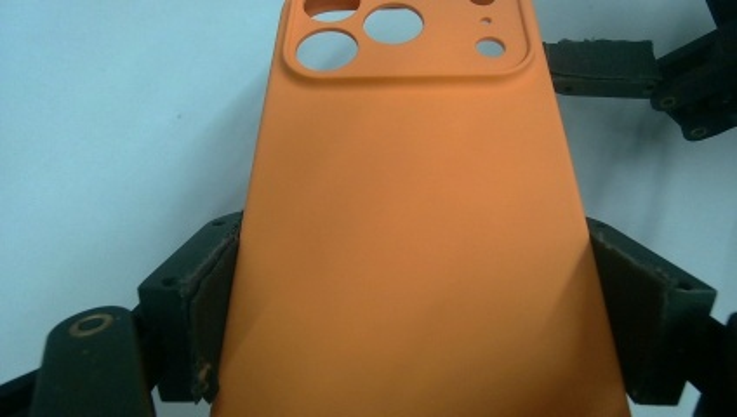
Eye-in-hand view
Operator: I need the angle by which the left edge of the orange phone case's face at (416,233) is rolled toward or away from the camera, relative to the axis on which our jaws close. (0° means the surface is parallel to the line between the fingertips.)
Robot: 1 deg away
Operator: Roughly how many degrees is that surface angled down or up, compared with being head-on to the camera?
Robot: 15 deg up
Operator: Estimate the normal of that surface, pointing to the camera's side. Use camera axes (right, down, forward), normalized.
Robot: [-0.02, -0.32, -0.95]
